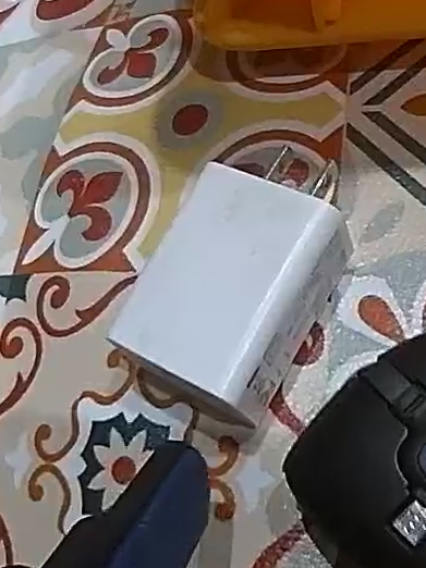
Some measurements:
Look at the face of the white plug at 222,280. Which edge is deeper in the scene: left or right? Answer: left
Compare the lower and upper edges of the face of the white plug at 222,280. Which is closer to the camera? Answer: lower
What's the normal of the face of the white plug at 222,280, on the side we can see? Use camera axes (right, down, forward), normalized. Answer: [-0.32, -0.40, -0.86]
